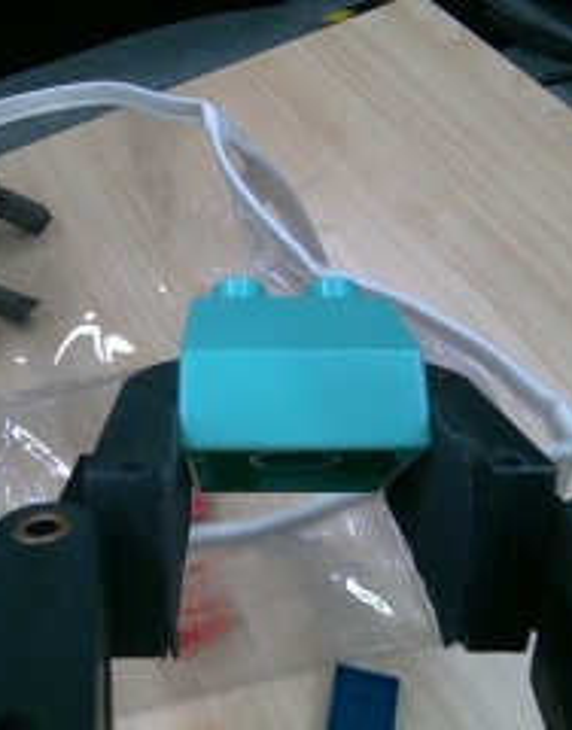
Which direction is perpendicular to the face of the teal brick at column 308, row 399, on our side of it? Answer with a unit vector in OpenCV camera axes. (0.06, -0.24, -0.97)
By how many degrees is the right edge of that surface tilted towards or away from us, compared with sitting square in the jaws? Towards us by 1 degree
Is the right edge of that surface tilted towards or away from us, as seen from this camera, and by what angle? Away from us by 5 degrees
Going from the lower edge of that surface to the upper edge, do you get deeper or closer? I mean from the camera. Deeper
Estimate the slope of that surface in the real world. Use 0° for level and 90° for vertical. 17 degrees
